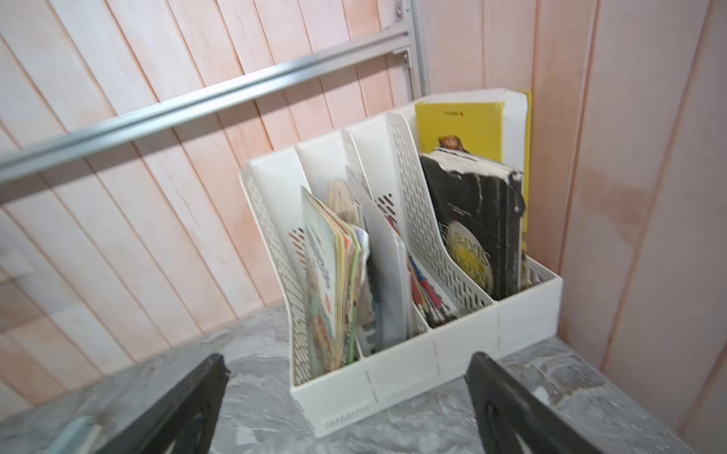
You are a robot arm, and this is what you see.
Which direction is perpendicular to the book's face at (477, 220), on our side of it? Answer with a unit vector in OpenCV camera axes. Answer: (-0.88, 0.38, -0.28)
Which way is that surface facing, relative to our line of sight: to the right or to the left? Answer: left
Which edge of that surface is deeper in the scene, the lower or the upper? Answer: lower
